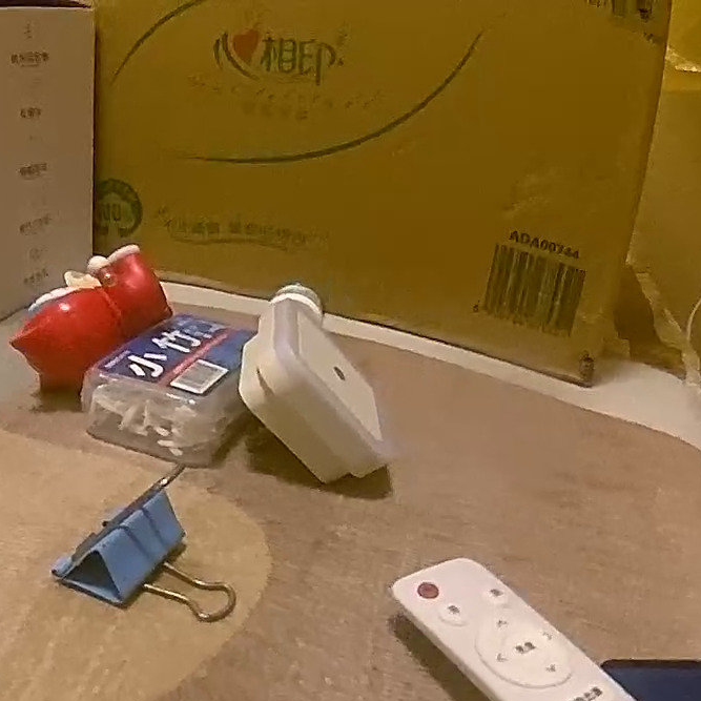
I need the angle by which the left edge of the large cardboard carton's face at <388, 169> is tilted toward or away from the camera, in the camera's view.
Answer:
7° away from the camera.
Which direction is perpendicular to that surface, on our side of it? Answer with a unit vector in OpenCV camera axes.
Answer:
(-0.18, 0.35, -0.92)
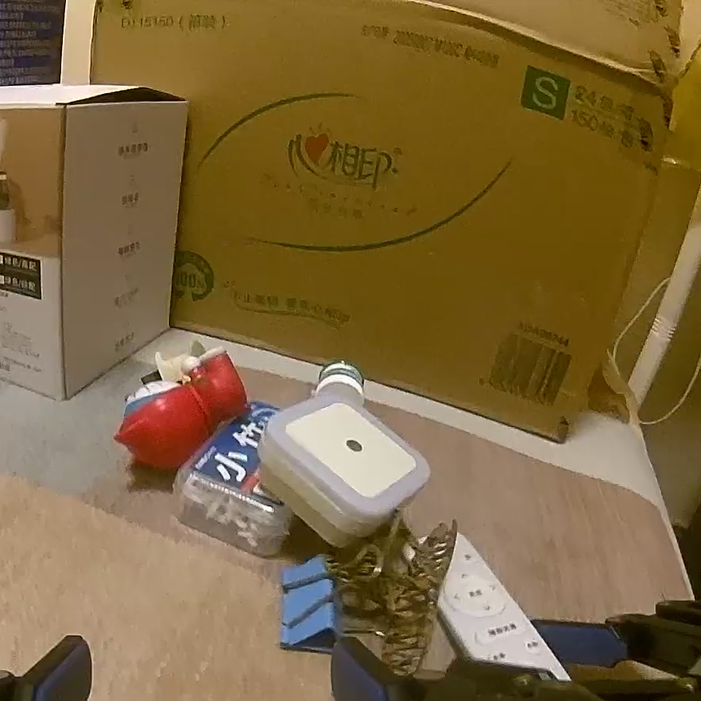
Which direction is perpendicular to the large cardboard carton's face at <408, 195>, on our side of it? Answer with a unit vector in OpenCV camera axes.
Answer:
(-0.17, 0.38, -0.91)
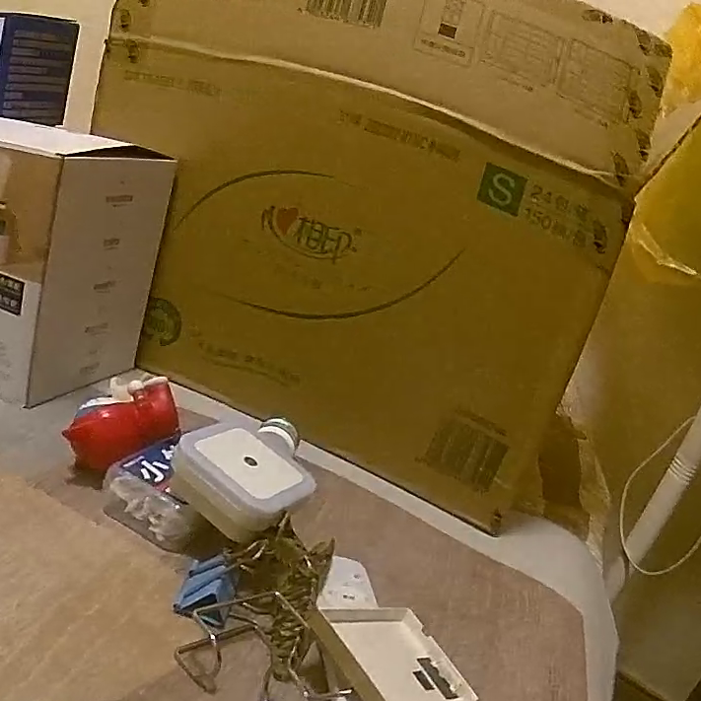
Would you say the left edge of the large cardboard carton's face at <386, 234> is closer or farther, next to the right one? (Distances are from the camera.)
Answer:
Farther.
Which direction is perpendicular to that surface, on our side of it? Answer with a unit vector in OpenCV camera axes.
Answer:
(-0.25, 0.19, -0.95)
